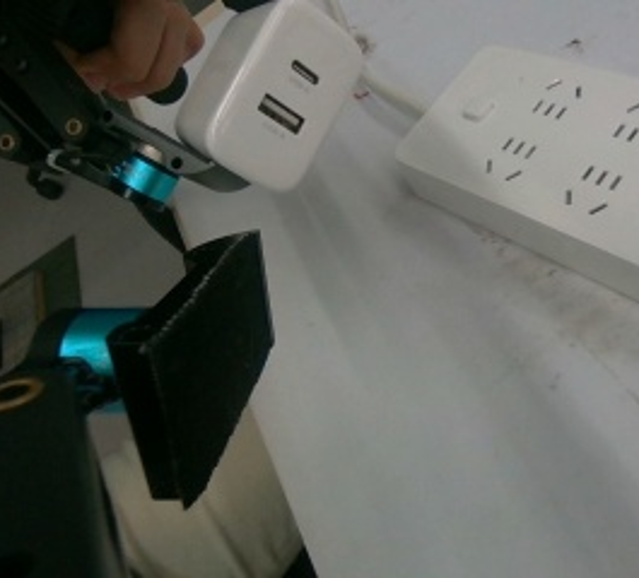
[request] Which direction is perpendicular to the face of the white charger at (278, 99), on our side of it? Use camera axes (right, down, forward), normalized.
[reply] x=0.30, y=0.25, z=-0.92
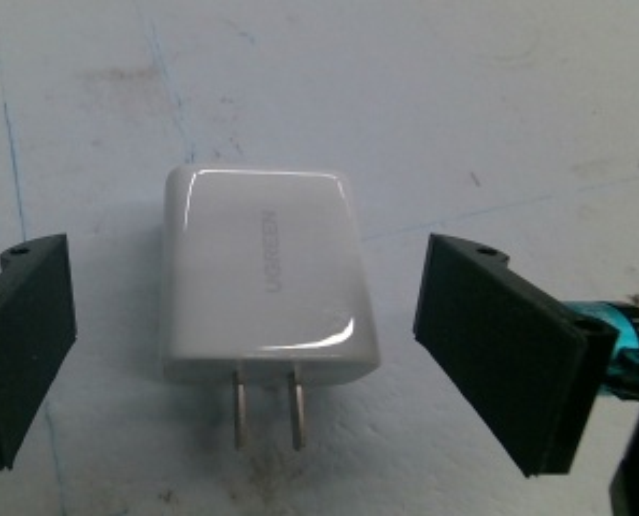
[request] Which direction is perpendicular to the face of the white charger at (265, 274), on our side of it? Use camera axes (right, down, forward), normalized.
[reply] x=0.28, y=-0.44, z=-0.85
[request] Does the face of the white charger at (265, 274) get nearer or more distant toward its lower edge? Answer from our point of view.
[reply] nearer
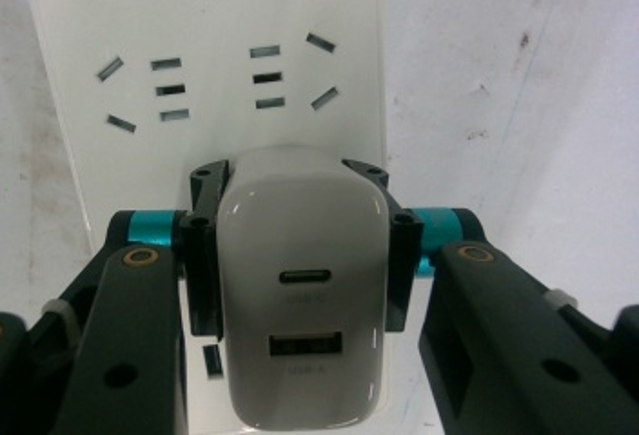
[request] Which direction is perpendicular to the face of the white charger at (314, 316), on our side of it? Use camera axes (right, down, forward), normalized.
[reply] x=0.17, y=0.23, z=-0.96
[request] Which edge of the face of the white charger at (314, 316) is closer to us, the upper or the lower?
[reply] upper
